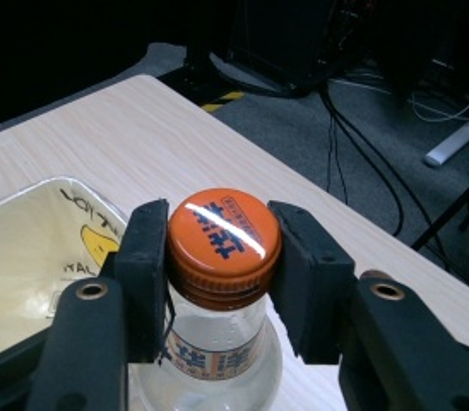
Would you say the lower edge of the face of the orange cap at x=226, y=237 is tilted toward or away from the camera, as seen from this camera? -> Toward the camera.
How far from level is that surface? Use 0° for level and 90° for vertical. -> 6°.
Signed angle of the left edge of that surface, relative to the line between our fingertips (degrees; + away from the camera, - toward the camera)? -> -1
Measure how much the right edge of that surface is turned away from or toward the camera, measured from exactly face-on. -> Away from the camera by 7°.
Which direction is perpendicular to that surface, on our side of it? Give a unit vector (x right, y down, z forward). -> [0.11, -0.72, -0.69]
